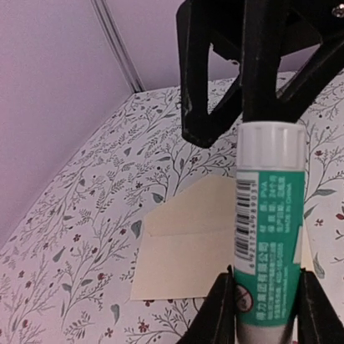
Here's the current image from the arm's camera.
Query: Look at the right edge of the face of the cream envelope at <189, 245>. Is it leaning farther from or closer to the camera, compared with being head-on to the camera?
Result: Closer to the camera
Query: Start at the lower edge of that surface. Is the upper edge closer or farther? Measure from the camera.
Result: Farther
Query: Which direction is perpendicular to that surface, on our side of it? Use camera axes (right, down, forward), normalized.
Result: x=-0.42, y=-0.71, z=-0.56
